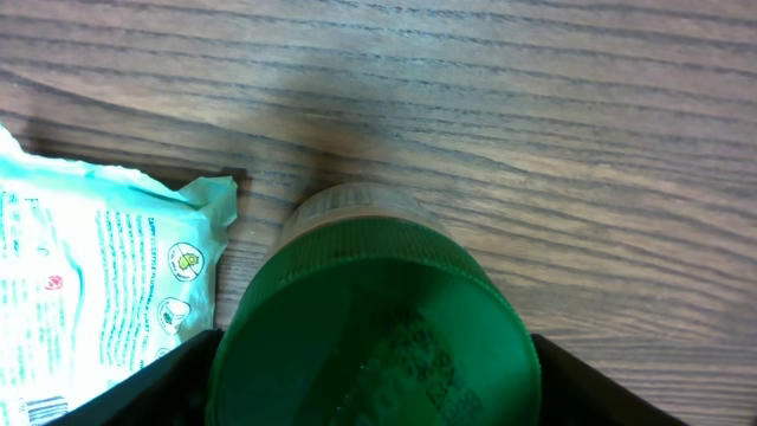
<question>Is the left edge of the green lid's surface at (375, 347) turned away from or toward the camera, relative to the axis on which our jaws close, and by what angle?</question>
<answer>toward the camera by 6°</answer>
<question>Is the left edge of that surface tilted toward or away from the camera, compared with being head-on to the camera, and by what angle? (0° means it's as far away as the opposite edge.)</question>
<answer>toward the camera by 6°</answer>
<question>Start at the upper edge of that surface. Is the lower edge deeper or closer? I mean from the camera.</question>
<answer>deeper</answer>
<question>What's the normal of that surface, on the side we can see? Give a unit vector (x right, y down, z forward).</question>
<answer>x=0.10, y=0.13, z=-0.99</answer>
